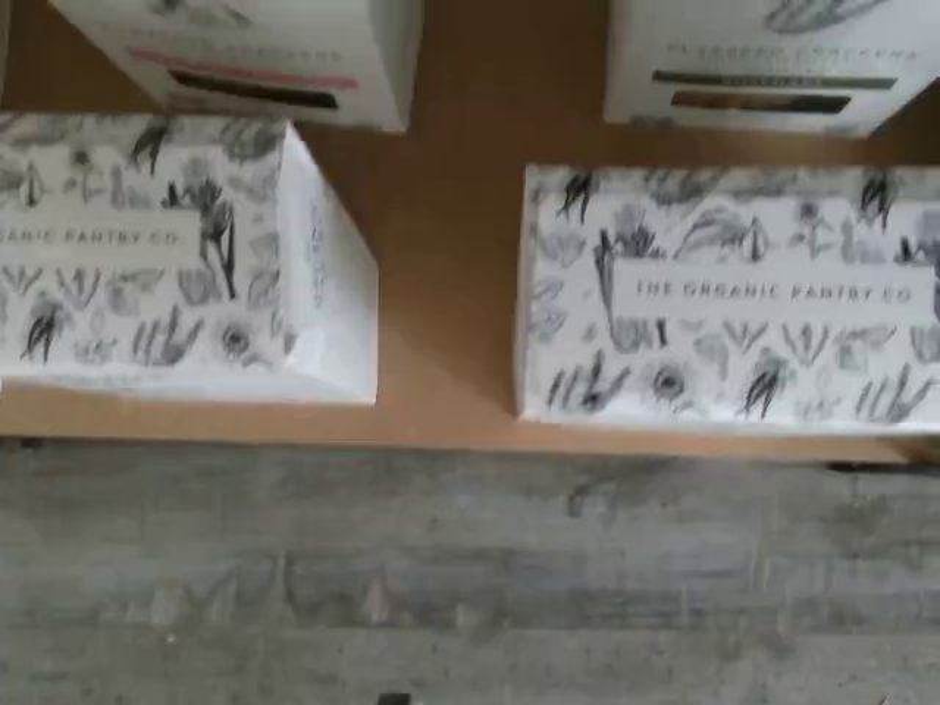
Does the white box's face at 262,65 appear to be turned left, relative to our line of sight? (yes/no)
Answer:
yes
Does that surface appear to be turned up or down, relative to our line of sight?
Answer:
down
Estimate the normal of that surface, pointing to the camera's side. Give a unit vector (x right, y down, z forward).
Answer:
[-0.08, 0.99, -0.08]
